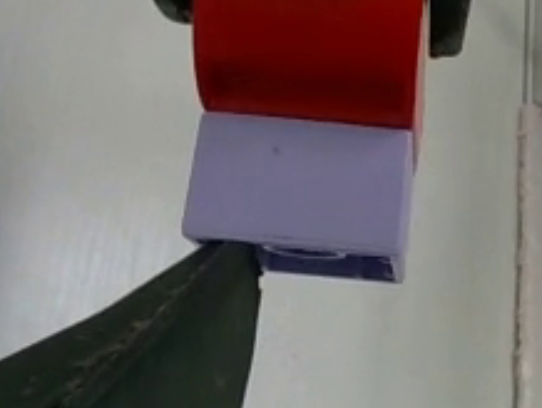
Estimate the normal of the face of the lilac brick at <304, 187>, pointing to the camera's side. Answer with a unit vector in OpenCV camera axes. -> [-0.19, -0.18, -0.97]
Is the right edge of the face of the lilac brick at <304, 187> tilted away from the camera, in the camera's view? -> No.
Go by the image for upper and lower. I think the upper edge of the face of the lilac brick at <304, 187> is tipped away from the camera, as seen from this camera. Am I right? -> Yes.
